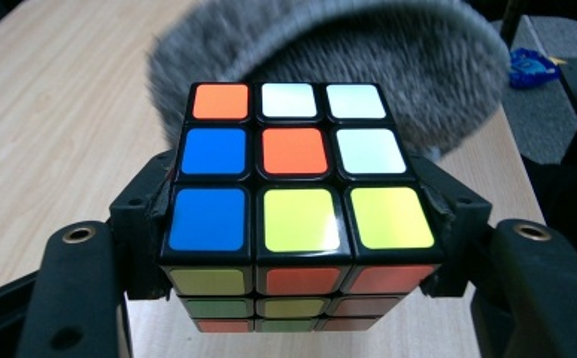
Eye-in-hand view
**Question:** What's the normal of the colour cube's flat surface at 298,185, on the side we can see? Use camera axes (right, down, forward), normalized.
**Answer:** x=0.07, y=-0.50, z=-0.86

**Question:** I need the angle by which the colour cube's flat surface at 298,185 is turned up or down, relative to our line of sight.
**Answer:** 29° up

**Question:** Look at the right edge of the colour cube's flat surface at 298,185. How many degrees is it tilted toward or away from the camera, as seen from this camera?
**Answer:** 6° away

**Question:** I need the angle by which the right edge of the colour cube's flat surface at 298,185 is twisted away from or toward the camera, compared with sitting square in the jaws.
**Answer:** 0°

